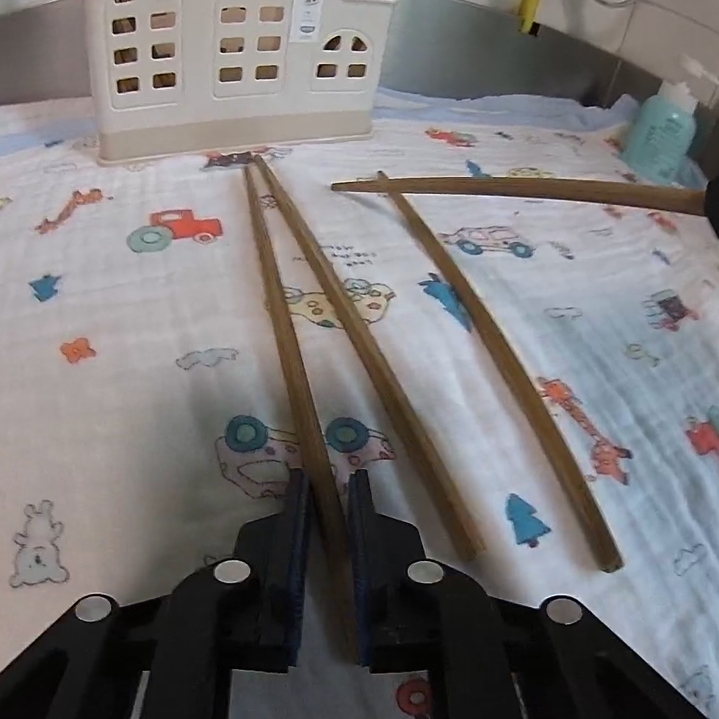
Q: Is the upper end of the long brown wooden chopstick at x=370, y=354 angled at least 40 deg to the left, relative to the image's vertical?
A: no
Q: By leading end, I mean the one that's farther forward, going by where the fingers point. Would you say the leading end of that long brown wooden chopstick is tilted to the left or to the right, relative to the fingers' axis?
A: left
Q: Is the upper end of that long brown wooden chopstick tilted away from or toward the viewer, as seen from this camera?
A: away
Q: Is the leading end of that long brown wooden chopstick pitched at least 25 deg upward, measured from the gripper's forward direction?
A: yes
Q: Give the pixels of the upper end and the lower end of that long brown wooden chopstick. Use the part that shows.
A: x=258, y=155 and x=475, y=556
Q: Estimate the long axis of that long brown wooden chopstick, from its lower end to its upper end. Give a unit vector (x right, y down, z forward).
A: [-0.39, -0.75, 0.53]
